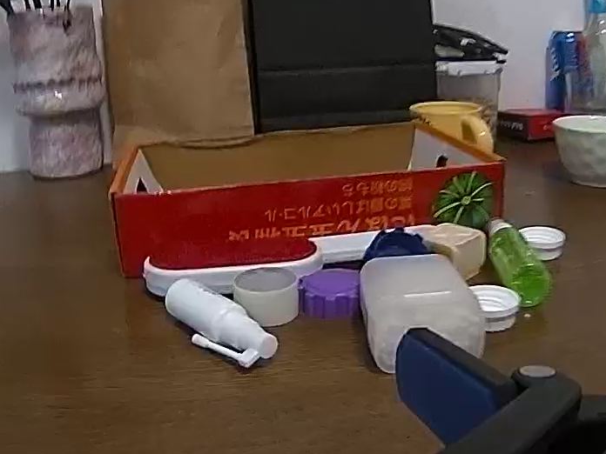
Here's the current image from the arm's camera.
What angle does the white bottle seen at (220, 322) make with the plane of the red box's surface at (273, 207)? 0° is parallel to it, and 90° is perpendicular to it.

54 degrees.

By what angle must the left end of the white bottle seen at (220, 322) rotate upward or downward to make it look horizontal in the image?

Turn it 35 degrees down.

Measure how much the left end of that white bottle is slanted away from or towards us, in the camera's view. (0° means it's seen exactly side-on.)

39 degrees away.

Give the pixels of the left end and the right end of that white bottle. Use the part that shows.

(170, 286) and (271, 358)

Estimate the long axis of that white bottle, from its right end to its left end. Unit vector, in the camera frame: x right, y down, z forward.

(-0.72, -0.36, 0.60)

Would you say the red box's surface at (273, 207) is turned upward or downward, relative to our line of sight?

Down.

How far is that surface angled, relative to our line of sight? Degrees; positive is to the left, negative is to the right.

-10

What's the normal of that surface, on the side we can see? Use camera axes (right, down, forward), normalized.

(0.20, 0.28, -0.94)

